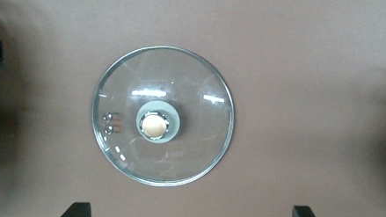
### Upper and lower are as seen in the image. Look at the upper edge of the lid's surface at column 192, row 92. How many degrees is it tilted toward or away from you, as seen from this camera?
Toward by 7°

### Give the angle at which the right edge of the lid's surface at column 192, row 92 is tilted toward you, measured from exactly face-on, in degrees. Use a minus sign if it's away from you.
6

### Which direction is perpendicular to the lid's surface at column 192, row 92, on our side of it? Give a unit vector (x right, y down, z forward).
x=-0.10, y=0.17, z=-0.98

